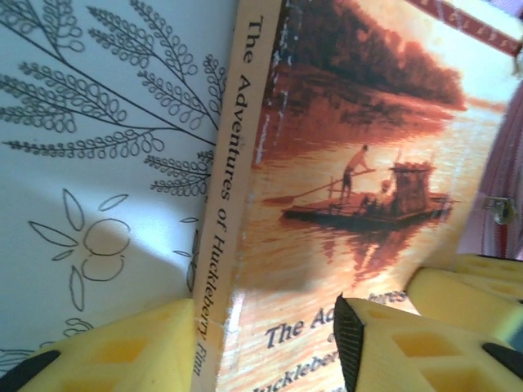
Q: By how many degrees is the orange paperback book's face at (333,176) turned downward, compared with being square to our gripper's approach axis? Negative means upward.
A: 1
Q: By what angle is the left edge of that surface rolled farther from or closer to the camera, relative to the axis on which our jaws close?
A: closer by 32°
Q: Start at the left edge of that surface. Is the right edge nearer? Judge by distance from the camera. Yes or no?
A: no
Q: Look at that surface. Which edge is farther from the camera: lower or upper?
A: lower
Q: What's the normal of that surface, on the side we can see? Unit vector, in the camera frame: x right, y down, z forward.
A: x=0.52, y=0.38, z=-0.77
